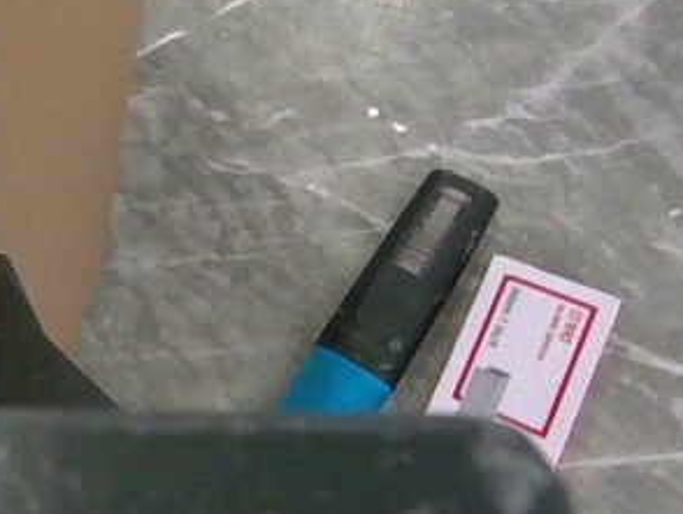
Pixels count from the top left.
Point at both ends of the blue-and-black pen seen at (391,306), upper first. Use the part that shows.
(470,181) and (313,430)
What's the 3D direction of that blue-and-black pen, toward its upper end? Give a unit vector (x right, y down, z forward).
x=0.51, y=-0.81, z=0.30
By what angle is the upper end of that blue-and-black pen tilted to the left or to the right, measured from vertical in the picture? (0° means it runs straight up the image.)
32 degrees to the right
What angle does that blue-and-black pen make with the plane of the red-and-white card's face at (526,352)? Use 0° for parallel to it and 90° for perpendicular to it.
3 degrees
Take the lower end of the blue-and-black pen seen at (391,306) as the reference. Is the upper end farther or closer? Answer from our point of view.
farther
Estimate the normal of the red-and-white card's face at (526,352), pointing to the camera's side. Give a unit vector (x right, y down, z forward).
x=-0.08, y=-0.33, z=-0.94
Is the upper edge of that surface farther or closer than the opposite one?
farther
